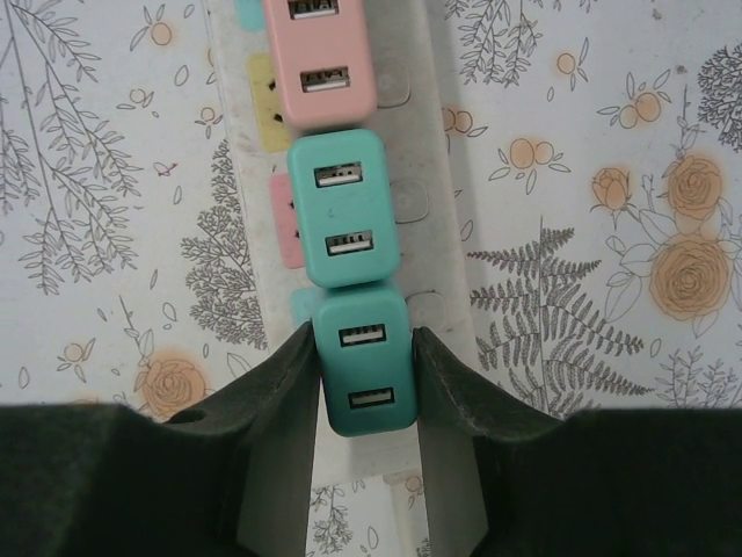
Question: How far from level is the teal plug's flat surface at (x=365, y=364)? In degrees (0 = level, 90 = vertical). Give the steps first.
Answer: Normal (right, down, forward): [0.09, 0.11, -0.99]
Up: [0.07, 0.10, -0.99]
Result: 1 deg.

